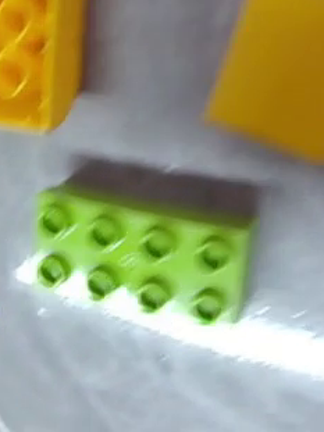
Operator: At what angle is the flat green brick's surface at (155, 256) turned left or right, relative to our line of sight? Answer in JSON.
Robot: {"direction": "left", "degrees": 18}
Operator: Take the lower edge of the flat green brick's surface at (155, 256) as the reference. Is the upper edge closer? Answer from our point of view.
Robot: yep
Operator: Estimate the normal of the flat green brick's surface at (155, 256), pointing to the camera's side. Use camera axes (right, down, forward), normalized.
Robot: [-0.30, 0.17, -0.94]
